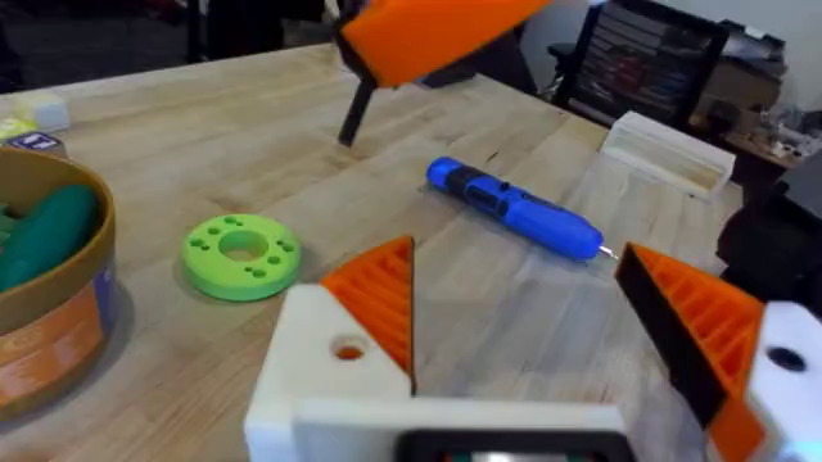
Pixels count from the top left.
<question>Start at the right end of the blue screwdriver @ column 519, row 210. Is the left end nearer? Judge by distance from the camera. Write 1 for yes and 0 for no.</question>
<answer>0</answer>
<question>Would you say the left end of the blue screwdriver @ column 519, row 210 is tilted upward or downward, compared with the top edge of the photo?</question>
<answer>up</answer>
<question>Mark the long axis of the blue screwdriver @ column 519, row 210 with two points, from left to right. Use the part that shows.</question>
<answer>column 430, row 164 and column 616, row 260</answer>
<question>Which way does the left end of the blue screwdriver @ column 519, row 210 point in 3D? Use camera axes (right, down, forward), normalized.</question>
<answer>x=-0.81, y=-0.47, z=0.34</answer>
